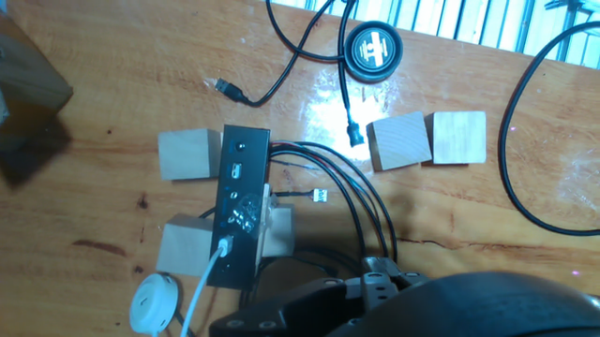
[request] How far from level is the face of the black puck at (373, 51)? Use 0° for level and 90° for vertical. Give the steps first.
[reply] Normal (right, down, forward): (-0.02, -0.01, -1.00)
Up: (-0.05, 0.01, -1.00)
Result: 2°
